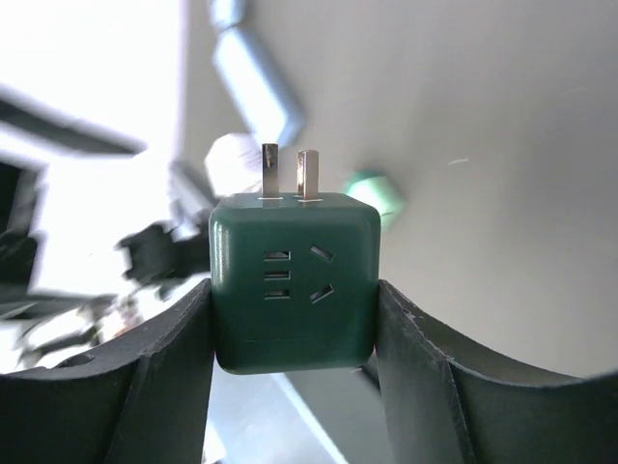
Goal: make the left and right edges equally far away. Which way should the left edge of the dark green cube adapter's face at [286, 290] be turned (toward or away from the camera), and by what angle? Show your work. Normal (right, down, forward): x=0.09, y=0.18, z=-0.98
Result: Turn it 2 degrees away from the camera
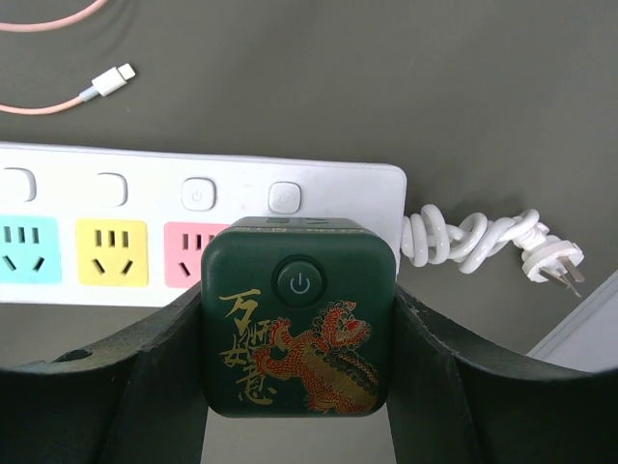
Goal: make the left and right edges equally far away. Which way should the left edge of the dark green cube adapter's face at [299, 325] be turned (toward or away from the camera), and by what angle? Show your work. Normal (right, down, forward): x=0.05, y=0.05, z=-1.00
Result: Turn it 2 degrees away from the camera
